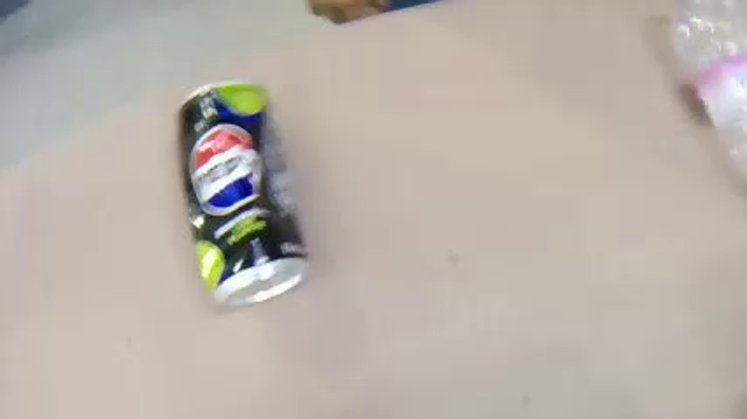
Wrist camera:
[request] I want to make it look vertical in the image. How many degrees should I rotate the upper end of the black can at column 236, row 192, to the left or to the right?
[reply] Turn it 13° to the right
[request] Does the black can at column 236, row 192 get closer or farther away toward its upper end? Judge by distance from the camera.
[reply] Farther away
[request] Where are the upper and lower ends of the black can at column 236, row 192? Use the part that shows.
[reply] column 215, row 83 and column 264, row 299
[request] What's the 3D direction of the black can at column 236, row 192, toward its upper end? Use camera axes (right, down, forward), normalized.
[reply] (-0.27, -0.93, 0.25)
